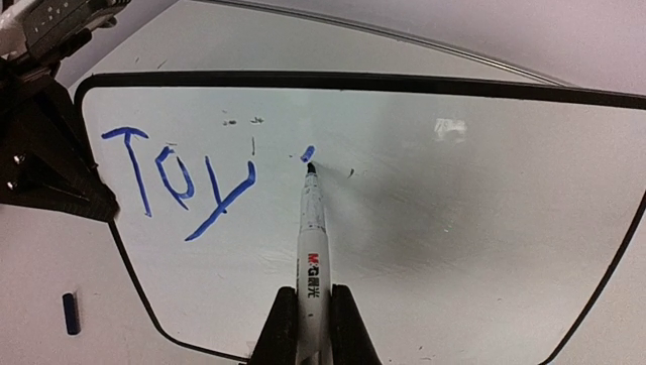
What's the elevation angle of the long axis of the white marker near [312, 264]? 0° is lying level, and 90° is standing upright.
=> 18 degrees
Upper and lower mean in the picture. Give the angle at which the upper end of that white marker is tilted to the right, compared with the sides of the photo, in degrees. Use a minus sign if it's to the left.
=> -1
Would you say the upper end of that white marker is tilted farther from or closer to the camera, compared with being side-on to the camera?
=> Farther from the camera
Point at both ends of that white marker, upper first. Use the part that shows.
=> [311, 163] and [314, 364]
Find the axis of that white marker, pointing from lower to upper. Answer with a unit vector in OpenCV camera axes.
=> [-0.04, -0.62, 0.78]
